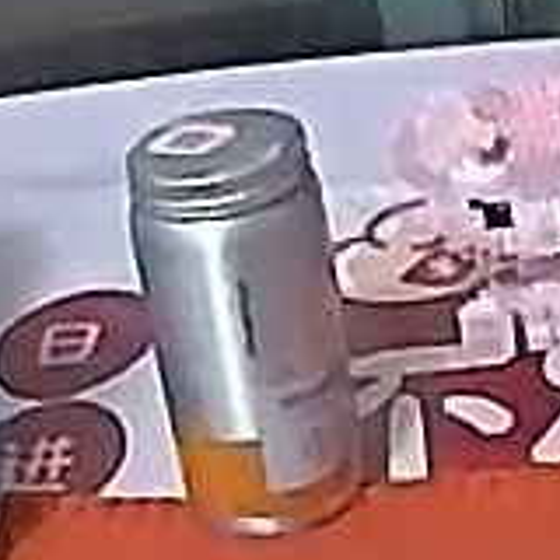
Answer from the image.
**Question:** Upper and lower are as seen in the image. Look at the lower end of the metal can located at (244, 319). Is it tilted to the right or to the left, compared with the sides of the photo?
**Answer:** To the right

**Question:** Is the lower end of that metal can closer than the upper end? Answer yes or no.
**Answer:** No

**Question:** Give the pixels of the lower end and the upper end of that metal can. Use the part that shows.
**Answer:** (287, 530) and (203, 108)

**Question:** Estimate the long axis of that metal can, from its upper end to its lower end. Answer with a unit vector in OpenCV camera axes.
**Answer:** (0.18, 0.91, 0.37)

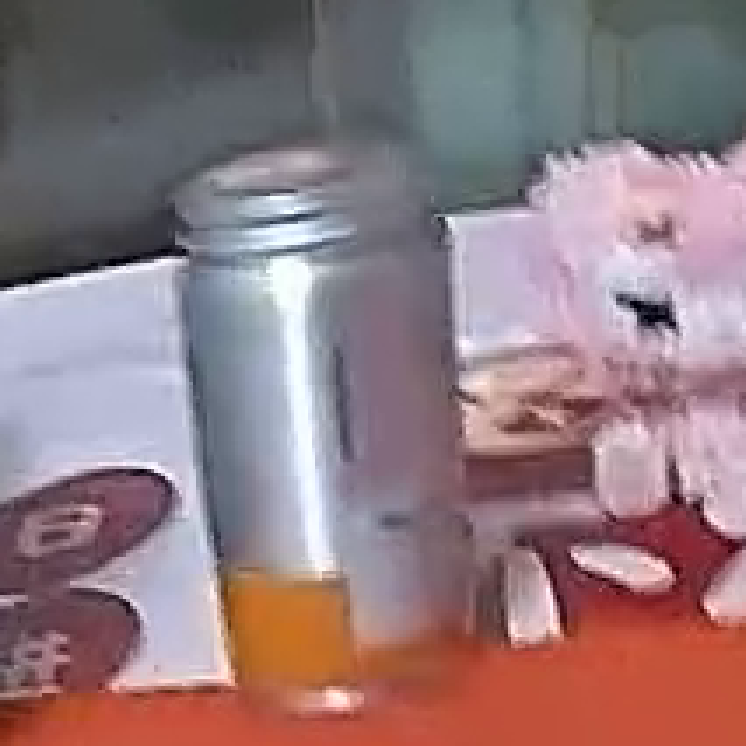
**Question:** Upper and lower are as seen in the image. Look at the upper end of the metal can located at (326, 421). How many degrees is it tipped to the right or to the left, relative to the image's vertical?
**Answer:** 6° to the left

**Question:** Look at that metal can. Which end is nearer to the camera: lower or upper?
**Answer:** The upper end

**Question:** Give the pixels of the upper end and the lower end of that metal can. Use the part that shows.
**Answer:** (301, 142) and (359, 703)

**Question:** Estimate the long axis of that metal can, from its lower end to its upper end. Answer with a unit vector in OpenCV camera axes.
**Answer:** (-0.12, -0.96, -0.25)

